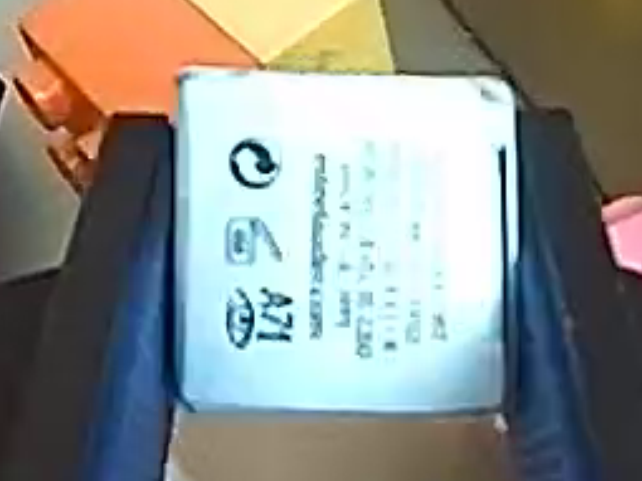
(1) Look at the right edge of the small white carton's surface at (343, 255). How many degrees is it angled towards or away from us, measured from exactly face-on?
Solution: 0 degrees.
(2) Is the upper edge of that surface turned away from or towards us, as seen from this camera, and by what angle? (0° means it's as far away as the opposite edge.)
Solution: Away by 7 degrees.
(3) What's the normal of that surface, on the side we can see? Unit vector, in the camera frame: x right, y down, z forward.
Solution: x=-0.02, y=-0.14, z=-0.99
